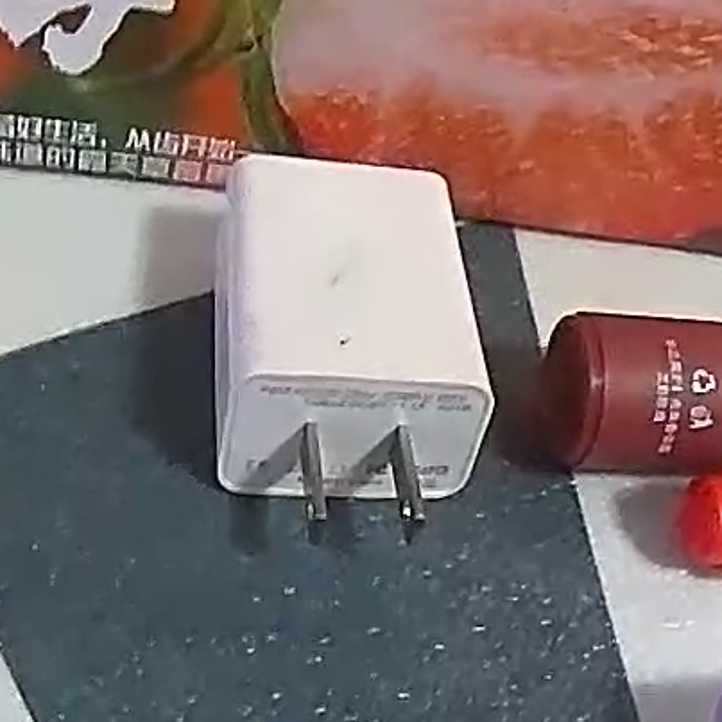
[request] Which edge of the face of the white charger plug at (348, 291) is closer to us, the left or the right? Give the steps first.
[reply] Normal (right, down, forward): [0.19, -0.70, -0.69]
Result: Left
